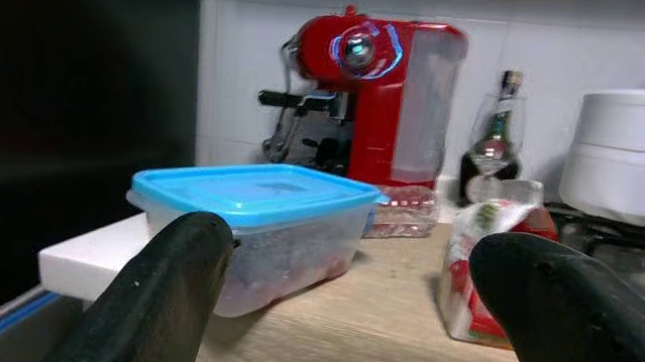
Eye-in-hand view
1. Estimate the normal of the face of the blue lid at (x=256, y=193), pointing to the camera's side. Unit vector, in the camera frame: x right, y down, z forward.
(0.12, -0.98, -0.16)
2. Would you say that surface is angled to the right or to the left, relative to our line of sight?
to the right
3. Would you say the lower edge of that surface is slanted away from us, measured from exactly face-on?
no
